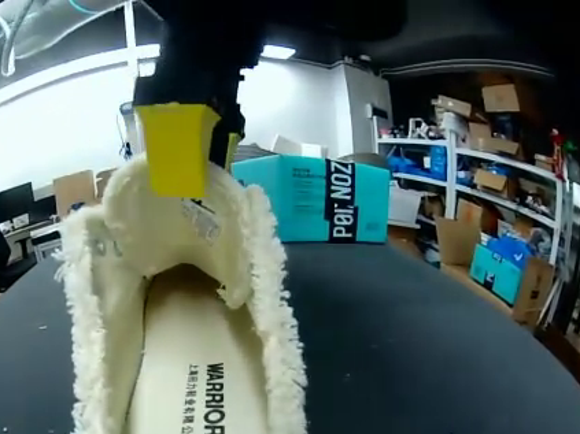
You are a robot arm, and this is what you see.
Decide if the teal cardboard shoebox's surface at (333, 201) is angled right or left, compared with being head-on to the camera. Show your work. Normal (right, down, forward): [0.38, 0.17, -0.91]
Result: right
